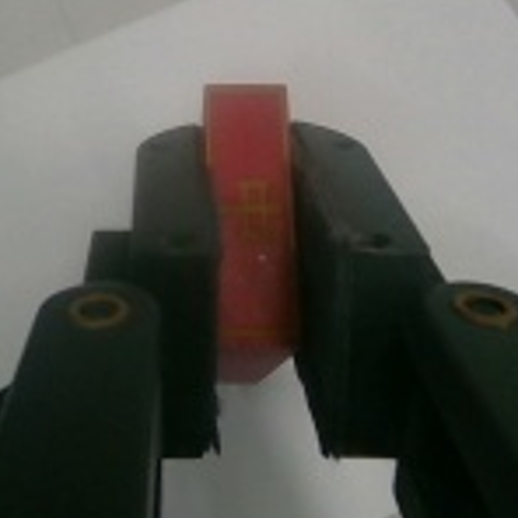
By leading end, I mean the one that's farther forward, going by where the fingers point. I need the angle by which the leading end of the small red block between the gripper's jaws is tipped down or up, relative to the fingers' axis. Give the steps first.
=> Ends: upper (238, 84); lower (268, 382)
Axis, lower to upper (right, down, forward): [-0.09, -0.95, 0.30]
Fingers: [-0.10, -0.44, 0.89]
Result: up by 46°
